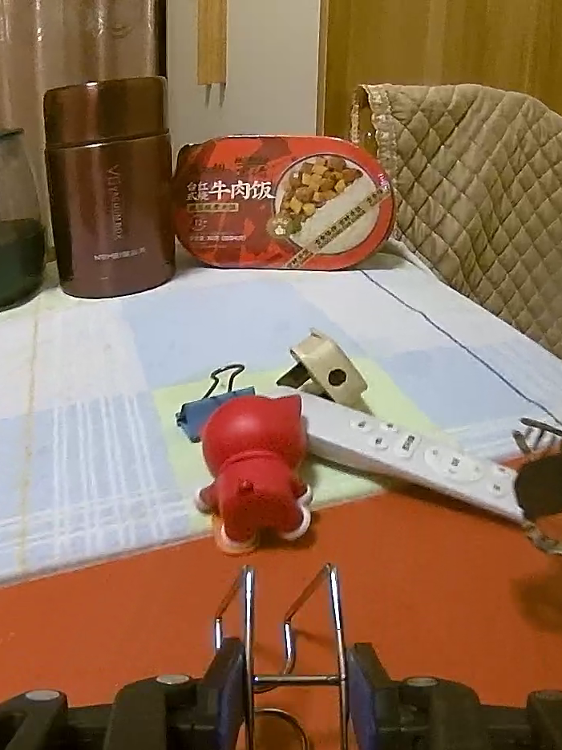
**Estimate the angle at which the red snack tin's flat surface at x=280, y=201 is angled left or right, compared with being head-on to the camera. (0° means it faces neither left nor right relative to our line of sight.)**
5 deg left.

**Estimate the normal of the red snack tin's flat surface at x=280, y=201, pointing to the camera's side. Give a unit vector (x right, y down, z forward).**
(-0.09, 0.21, -0.97)

